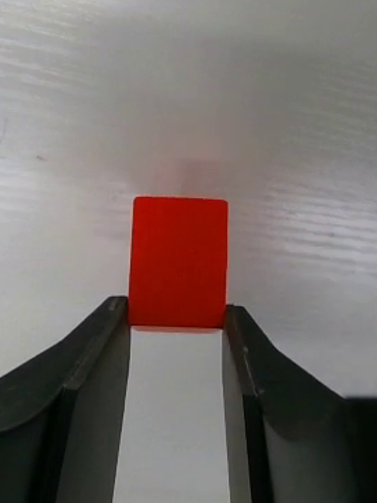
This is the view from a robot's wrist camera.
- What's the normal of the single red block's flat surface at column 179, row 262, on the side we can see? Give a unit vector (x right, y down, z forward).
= x=-0.01, y=-0.04, z=-1.00
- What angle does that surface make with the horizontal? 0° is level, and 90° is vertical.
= 35 degrees
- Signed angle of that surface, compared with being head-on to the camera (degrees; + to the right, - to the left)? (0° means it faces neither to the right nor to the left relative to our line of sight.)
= -2
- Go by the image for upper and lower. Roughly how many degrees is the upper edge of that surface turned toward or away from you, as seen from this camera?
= 1 degree away from me
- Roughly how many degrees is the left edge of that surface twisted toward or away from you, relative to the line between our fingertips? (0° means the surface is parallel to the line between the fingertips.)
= 1 degree toward me
